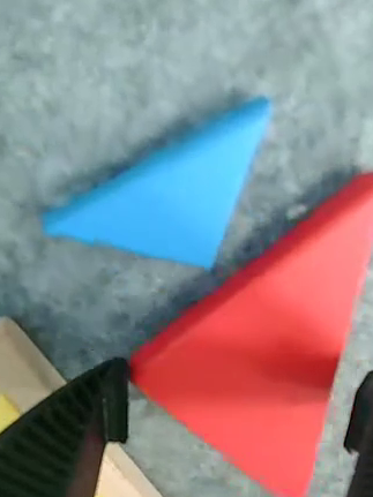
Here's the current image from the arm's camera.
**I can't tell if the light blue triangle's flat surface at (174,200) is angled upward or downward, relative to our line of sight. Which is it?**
down

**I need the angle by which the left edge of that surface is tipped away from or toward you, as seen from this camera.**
toward by 5 deg

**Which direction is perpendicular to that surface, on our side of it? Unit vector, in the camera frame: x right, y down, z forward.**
x=0.10, y=0.42, z=-0.90

